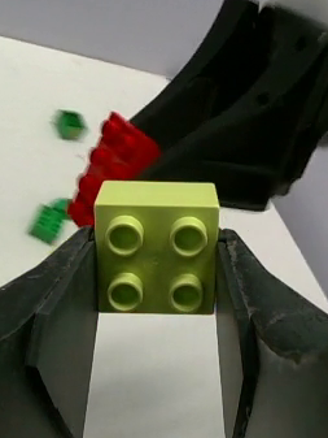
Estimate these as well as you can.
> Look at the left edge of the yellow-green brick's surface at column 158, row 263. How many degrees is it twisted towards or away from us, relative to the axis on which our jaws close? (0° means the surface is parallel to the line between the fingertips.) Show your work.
Normal (right, down, forward): x=-0.02, y=0.38, z=-0.92
Line between the fingertips: x=1.00, y=0.00, z=-0.04
Result: towards us by 1 degree
